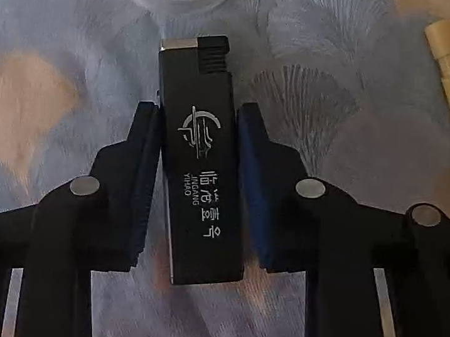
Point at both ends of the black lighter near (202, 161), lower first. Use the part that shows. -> (208, 284) and (195, 36)
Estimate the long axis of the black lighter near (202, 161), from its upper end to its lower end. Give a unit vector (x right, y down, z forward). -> x=0.07, y=1.00, z=-0.01
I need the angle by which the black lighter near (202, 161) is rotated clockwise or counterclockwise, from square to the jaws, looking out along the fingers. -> counterclockwise by 4 degrees
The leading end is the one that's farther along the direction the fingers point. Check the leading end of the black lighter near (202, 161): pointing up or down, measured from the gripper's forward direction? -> up
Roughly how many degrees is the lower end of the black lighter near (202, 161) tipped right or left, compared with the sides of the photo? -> right by 3 degrees
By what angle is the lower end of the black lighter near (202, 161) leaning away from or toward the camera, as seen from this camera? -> toward by 2 degrees
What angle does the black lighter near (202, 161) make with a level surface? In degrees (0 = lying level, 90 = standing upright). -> 1 degree
